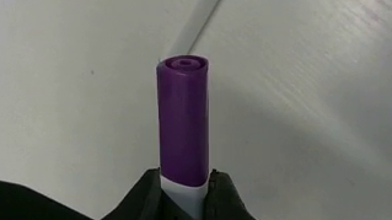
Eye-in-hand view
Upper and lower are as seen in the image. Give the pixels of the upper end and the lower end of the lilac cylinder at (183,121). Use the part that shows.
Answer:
(183,55) and (184,186)
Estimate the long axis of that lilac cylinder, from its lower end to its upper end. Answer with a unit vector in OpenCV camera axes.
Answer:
[0.01, -0.87, -0.49]
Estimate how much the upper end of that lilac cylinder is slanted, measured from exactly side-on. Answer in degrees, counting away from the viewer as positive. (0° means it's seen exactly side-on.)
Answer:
-31
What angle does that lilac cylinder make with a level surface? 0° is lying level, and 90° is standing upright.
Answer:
12 degrees
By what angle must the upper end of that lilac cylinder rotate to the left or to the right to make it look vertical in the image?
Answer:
Turn it 1 degree right
